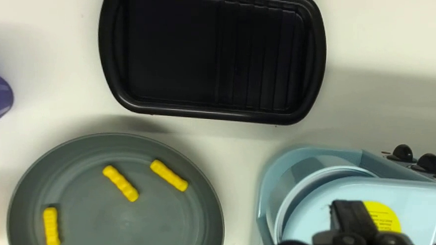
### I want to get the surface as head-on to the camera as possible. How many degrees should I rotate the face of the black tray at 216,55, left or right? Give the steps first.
Normal (right, down, forward): (-0.01, 0.14, -0.99)
Result: 0°

